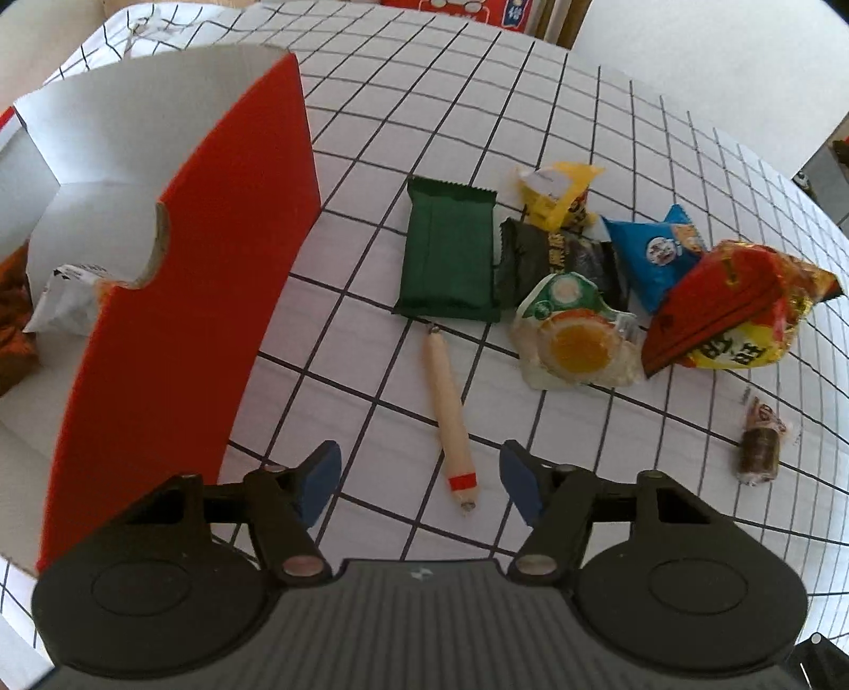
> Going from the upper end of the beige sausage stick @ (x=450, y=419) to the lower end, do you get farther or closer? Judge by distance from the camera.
closer
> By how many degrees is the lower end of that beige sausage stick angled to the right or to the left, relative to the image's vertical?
to the right by 12 deg
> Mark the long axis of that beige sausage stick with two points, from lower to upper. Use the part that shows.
(x=470, y=511) and (x=429, y=326)
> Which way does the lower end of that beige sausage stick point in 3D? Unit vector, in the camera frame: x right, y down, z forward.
[0.19, 0.89, -0.41]
